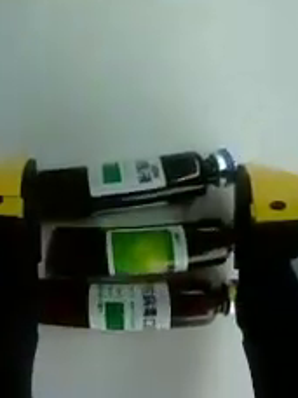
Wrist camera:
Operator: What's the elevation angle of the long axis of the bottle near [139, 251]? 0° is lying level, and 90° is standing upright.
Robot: 2 deg
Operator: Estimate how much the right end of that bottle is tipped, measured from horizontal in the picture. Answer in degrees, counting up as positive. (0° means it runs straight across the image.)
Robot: 3
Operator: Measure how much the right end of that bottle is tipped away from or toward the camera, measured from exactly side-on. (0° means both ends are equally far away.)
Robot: 5 deg away from the camera
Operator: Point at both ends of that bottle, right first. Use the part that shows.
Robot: [233, 240] and [45, 251]
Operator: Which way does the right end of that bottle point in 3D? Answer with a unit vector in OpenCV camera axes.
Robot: (0.99, -0.06, 0.12)
